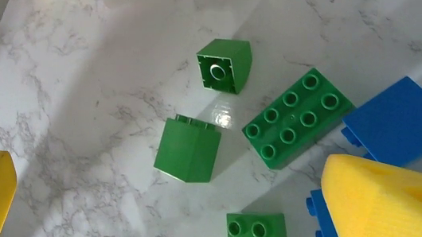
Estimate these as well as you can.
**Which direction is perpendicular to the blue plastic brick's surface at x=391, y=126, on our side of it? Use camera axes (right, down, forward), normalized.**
(-0.49, -0.15, -0.86)

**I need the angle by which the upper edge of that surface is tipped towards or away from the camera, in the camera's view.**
away by 8 degrees

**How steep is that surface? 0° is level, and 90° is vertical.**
1 degree

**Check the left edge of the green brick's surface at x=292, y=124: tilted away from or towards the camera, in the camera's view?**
away

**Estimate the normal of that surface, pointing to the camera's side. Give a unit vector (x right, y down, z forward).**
(-0.47, -0.14, -0.87)

